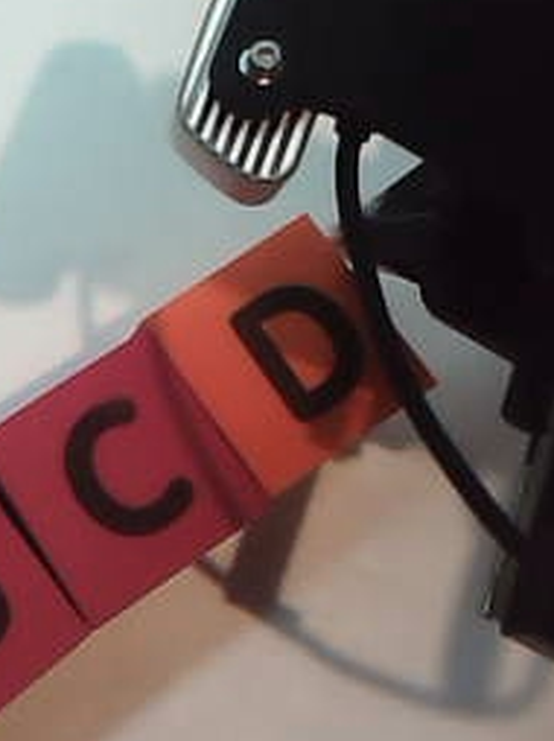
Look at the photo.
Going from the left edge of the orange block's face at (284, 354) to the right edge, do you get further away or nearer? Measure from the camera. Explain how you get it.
Normal (right, down, forward): x=0.19, y=-0.16, z=-0.97
Result: Further away.
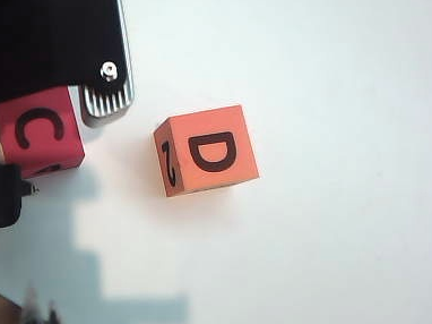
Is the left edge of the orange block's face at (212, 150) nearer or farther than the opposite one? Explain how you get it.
Normal (right, down, forward): x=0.31, y=-0.16, z=-0.94
Result: Nearer.
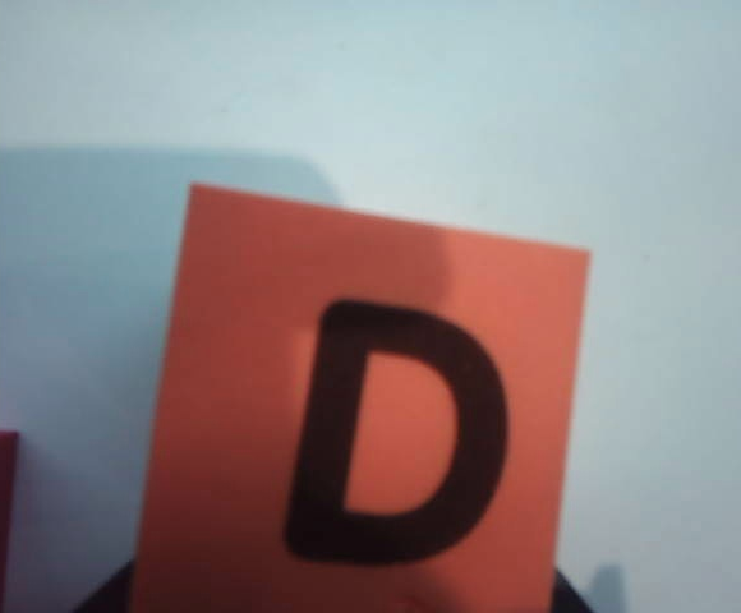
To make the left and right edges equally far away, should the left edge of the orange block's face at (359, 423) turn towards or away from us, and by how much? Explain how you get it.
Normal (right, down, forward): x=0.10, y=-0.06, z=-0.99
Result: Turn it away from us by 5°.
